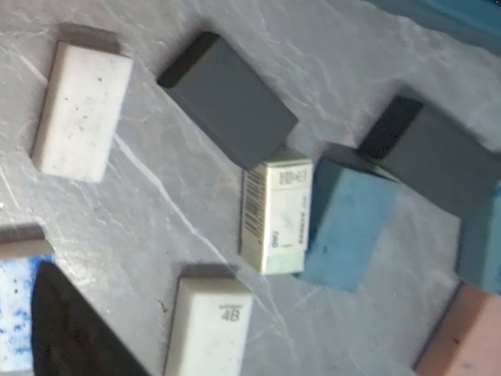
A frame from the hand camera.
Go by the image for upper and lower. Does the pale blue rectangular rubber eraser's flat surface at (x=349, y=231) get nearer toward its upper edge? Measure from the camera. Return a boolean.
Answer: true
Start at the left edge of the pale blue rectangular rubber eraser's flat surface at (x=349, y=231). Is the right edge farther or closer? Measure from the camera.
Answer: farther
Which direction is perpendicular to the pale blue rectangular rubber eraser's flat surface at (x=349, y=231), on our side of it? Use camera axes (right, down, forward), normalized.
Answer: x=0.59, y=0.40, z=-0.70
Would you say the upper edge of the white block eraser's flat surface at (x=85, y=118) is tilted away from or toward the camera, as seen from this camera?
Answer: toward the camera
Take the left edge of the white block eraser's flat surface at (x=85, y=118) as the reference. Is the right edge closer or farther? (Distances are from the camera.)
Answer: farther
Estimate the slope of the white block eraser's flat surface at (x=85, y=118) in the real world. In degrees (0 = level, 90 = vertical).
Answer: 1 deg
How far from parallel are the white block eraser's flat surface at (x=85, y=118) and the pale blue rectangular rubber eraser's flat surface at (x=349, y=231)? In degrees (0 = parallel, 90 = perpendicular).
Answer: 0 deg
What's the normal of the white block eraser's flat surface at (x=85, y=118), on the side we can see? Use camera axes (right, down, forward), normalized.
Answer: x=0.59, y=0.40, z=-0.70
